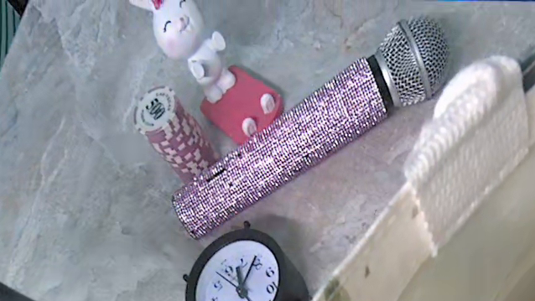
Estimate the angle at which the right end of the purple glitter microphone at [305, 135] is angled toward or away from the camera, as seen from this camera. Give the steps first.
Ends: right [445, 38]; left [181, 222]
Axis, left to right (right, down, forward): (0.86, -0.51, -0.10)
Result: Toward by 3°

